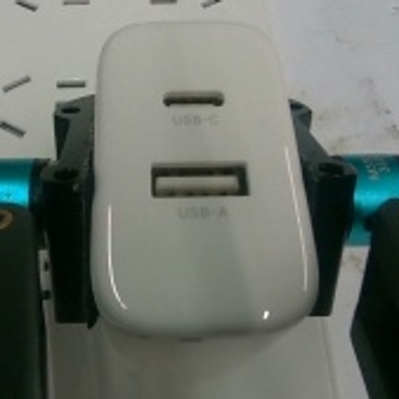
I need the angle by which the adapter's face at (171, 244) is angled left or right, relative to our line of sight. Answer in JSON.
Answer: {"direction": "right", "degrees": 2}
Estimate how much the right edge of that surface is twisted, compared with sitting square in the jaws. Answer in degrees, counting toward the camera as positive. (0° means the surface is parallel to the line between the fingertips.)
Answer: 3
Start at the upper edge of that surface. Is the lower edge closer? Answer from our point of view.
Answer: Yes.
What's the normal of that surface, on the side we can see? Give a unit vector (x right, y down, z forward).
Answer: (0.07, -0.38, -0.92)
